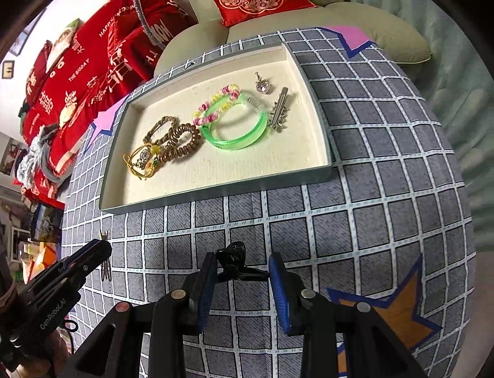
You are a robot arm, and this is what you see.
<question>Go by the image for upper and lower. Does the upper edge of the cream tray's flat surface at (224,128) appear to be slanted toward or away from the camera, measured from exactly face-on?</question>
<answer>away from the camera</answer>
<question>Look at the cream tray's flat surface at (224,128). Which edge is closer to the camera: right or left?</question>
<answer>the right edge</answer>
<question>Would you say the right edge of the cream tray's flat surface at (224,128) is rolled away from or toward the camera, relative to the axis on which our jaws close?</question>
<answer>toward the camera</answer>
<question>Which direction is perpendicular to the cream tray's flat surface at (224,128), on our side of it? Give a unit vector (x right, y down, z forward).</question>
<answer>(-0.27, -0.32, -0.91)</answer>
